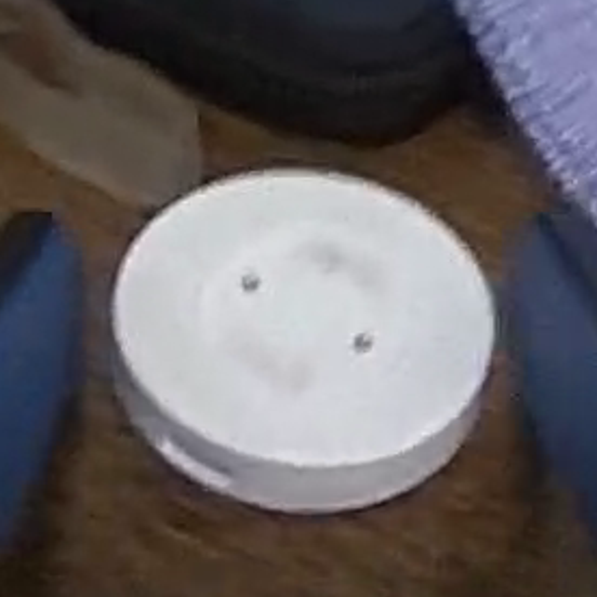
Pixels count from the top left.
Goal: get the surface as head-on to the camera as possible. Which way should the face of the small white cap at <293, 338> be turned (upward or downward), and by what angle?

Turn it downward by 4 degrees.

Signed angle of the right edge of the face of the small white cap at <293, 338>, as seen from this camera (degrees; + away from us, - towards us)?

6

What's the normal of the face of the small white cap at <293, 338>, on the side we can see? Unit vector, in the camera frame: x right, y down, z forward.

(0.10, -0.09, -0.99)

